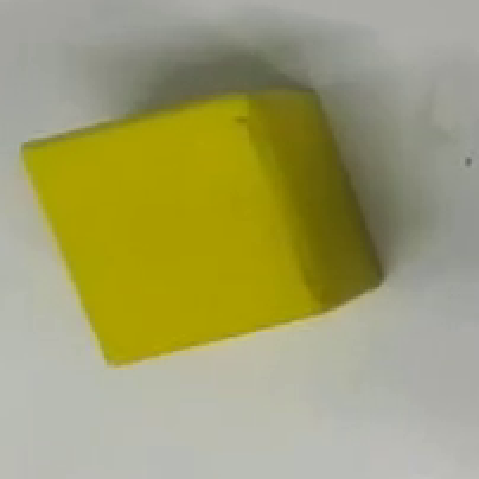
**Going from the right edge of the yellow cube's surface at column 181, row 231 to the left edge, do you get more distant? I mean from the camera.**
yes

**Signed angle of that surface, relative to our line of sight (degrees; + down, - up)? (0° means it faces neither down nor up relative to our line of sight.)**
6

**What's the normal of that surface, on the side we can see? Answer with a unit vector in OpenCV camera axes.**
(-0.31, 0.10, -0.95)

